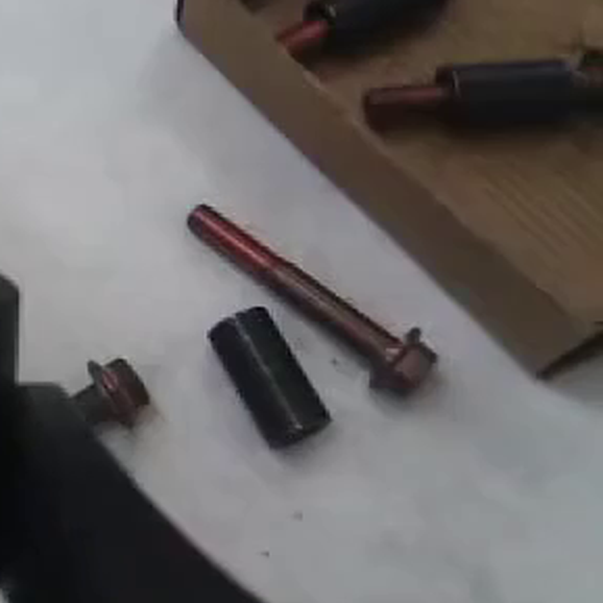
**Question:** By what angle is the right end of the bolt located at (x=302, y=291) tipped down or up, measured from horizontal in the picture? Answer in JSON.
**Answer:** {"direction": "down", "degrees": 36}

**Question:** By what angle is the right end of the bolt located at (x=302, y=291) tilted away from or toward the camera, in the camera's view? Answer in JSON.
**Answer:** {"direction": "toward", "degrees": 8}

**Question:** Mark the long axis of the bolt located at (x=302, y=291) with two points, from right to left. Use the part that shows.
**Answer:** (x=424, y=379) and (x=191, y=212)

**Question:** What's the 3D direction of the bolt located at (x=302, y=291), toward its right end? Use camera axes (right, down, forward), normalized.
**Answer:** [0.79, 0.60, -0.13]

